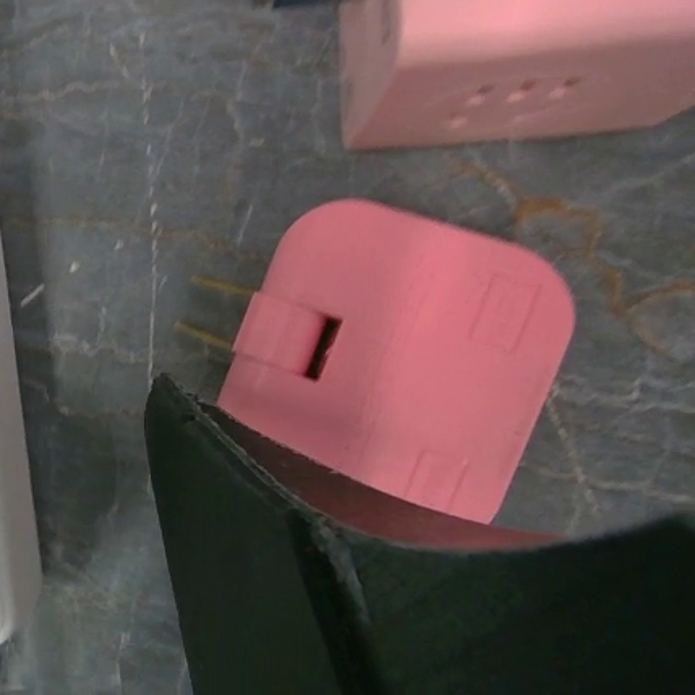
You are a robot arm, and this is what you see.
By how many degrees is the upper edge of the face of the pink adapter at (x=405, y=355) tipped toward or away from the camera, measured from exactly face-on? 1 degree away
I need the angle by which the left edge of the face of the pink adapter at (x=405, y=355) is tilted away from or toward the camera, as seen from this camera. 11 degrees toward
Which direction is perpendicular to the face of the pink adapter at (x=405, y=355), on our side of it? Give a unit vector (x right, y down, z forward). x=0.12, y=-0.02, z=-0.99
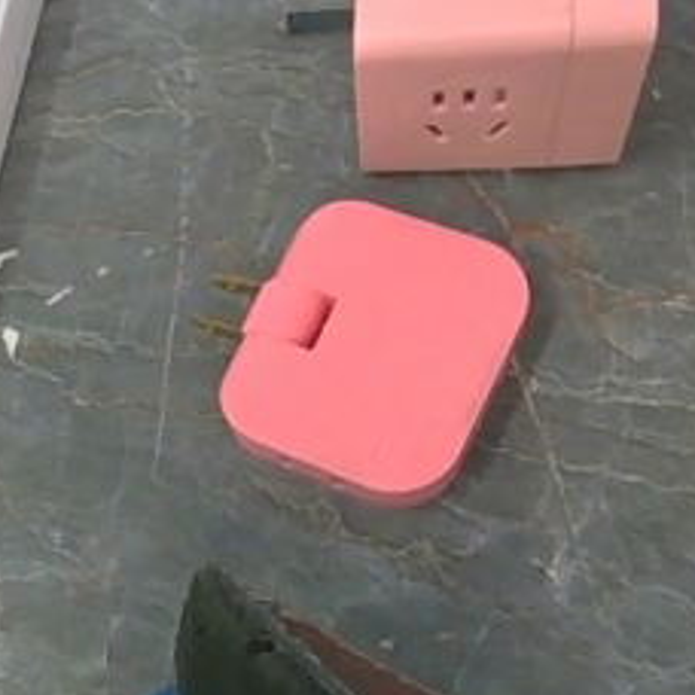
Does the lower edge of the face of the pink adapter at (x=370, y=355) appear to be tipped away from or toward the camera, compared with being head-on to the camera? toward
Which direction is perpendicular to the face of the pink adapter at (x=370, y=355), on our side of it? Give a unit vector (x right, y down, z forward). x=-0.06, y=-0.38, z=-0.92
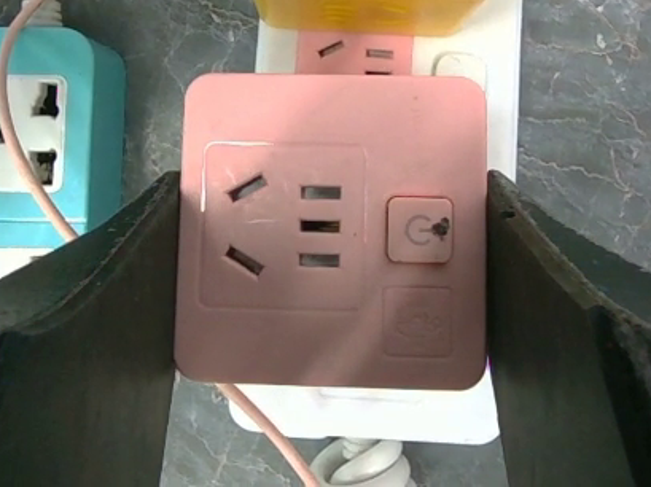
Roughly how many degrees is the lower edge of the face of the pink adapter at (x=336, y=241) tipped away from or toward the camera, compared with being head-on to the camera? 2 degrees away
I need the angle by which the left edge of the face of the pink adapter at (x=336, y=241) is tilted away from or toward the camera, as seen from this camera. 2 degrees away
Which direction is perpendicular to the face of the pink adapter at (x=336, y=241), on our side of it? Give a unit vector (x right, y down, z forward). x=-0.05, y=0.04, z=-1.00
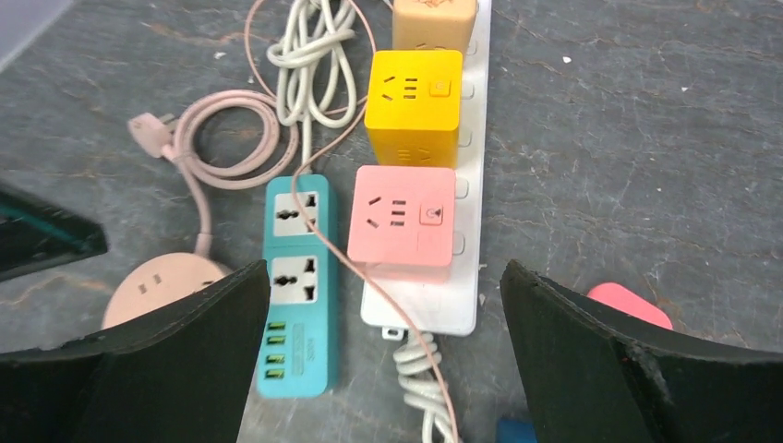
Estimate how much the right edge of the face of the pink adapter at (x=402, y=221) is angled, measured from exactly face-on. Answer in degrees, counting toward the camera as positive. 6
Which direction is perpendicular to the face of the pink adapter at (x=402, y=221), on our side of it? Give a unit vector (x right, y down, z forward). x=-0.12, y=-0.31, z=-0.94
